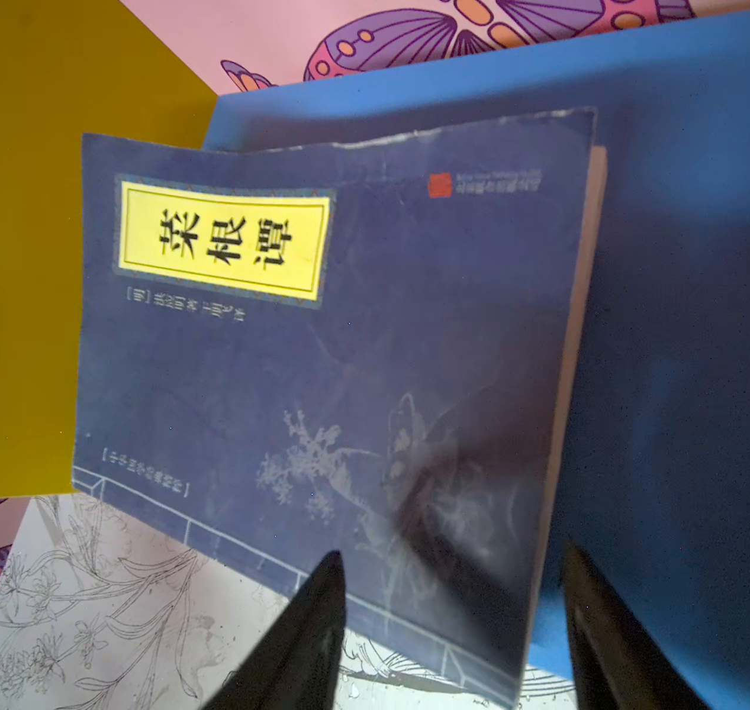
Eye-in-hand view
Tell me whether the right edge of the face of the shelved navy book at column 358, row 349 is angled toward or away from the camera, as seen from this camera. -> toward the camera
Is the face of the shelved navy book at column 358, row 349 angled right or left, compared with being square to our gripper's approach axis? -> left
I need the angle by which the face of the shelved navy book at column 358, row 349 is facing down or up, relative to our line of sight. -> up by 6 deg
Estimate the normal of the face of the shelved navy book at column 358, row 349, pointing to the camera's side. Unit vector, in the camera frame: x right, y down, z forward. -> (-0.54, -0.08, -0.84)
